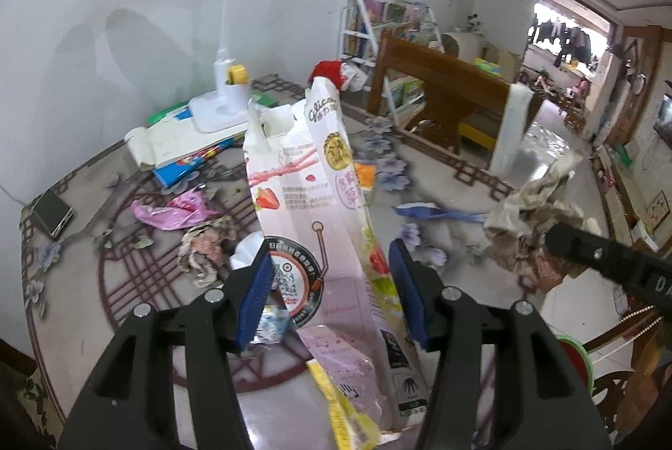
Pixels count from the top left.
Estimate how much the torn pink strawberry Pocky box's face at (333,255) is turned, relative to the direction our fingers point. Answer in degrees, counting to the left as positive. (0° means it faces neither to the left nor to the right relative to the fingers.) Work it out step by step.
Normal (right, down, forward): (-0.31, 0.05, -0.95)
Fingers: (-0.02, -0.43, 0.90)
Result: 21
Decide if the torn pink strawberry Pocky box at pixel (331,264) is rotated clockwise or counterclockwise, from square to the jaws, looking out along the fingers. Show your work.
Ends: upper (276,88); lower (395,431)
Axis, lower to upper (right, down, forward): (-0.32, -0.95, 0.07)
Fingers: (-0.02, -0.43, 0.90)
Result: Counterclockwise
